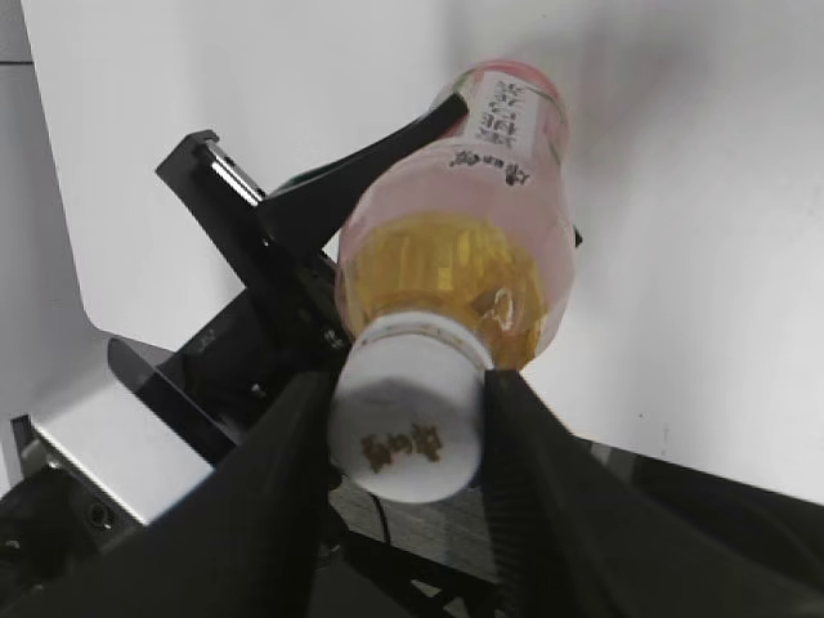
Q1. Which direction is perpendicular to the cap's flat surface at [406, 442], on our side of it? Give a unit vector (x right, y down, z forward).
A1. (-0.09, 0.20, -0.98)

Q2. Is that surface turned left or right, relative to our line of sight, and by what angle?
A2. 6 deg left

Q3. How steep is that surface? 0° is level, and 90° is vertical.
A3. 33 deg

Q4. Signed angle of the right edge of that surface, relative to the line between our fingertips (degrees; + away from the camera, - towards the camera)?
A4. -6

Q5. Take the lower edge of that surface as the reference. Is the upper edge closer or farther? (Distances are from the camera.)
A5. Closer

